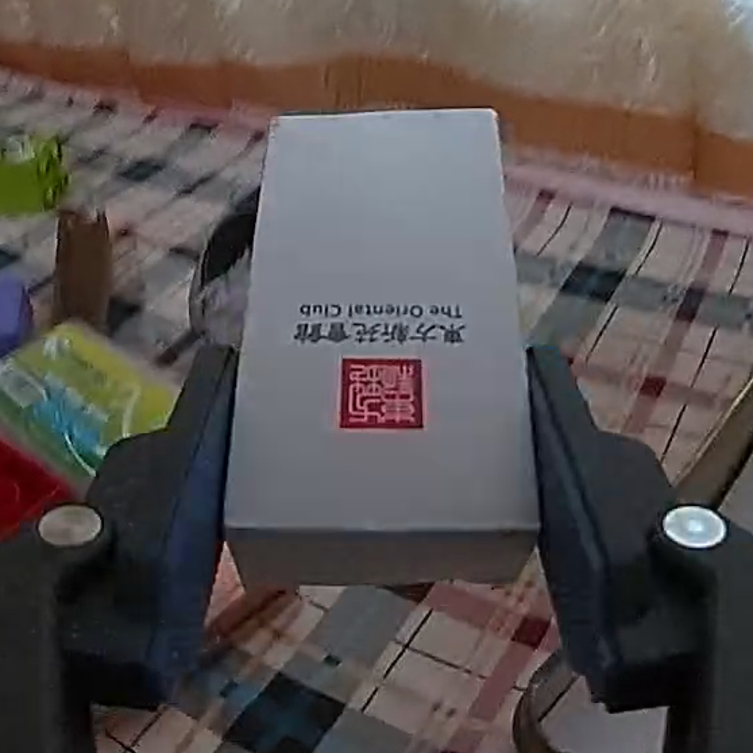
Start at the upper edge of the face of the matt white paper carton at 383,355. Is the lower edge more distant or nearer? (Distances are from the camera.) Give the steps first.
Normal (right, down, forward): [-0.02, -0.49, -0.87]
Result: Nearer.
